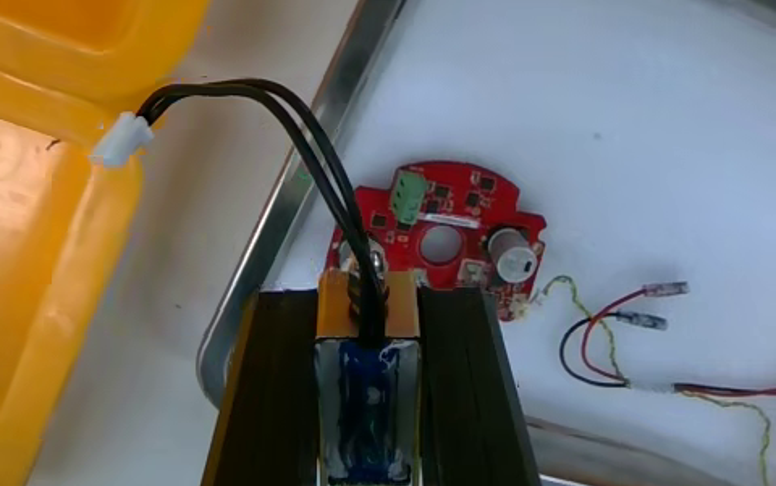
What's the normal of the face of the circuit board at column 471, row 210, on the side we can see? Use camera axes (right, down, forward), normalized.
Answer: x=0.14, y=0.51, z=-0.85
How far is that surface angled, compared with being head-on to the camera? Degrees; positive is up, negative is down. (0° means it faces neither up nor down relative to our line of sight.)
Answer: -29
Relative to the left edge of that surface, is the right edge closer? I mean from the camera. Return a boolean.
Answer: False
